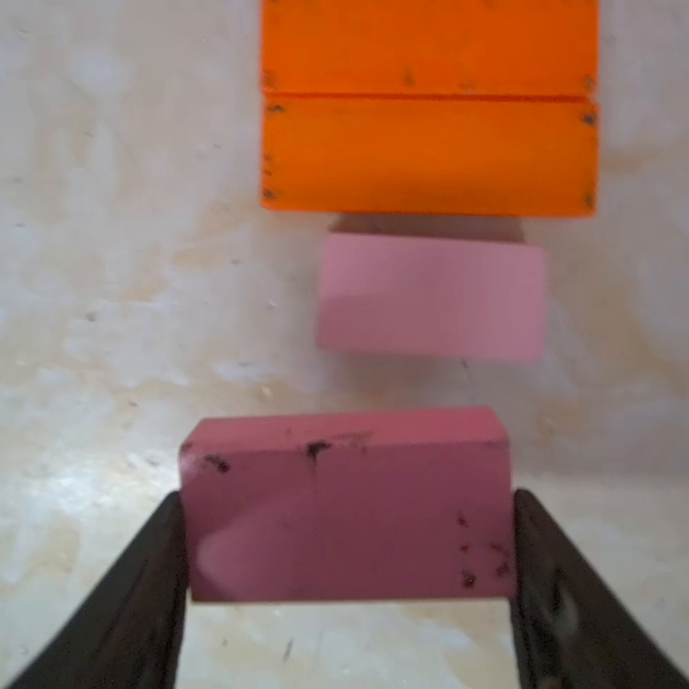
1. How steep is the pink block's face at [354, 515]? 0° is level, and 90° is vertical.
3°
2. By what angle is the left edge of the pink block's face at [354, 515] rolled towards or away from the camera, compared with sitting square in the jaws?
away by 3°
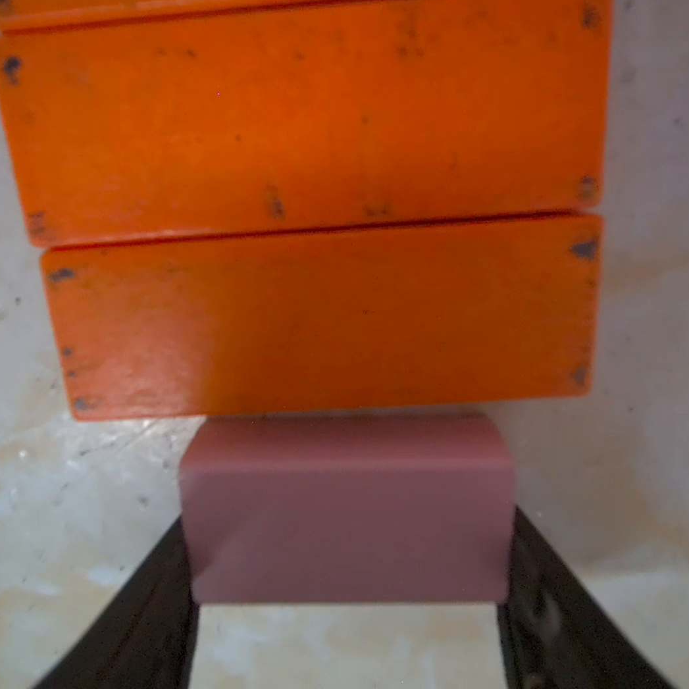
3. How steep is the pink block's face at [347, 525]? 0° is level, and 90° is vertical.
3°
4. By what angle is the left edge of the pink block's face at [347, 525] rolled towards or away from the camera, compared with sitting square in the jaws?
away by 2°
